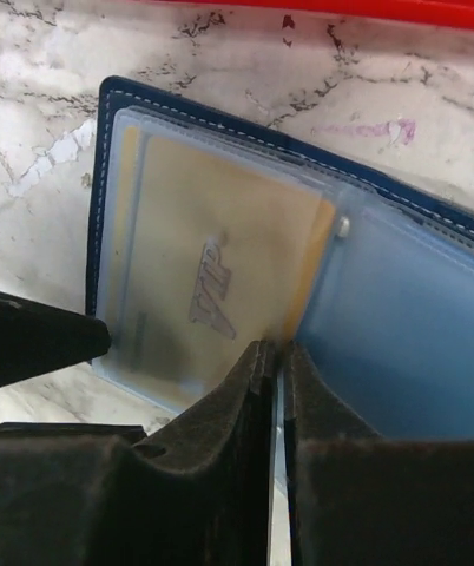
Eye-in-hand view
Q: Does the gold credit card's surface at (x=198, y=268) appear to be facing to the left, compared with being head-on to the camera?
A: Yep
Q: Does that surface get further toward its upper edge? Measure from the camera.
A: Nope
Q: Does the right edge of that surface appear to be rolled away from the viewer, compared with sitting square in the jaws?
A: Nope
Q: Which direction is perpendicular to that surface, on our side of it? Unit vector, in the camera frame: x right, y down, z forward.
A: x=-0.47, y=0.32, z=-0.82
